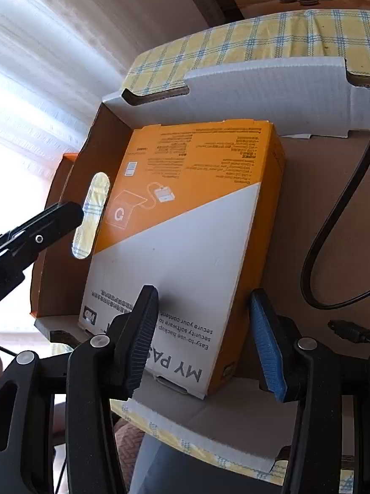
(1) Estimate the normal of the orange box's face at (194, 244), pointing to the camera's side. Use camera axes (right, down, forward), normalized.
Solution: [-0.51, -0.17, -0.84]
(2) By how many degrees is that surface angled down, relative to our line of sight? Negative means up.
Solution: -12
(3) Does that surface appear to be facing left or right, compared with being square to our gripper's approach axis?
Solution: left
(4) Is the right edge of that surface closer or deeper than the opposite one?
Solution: closer
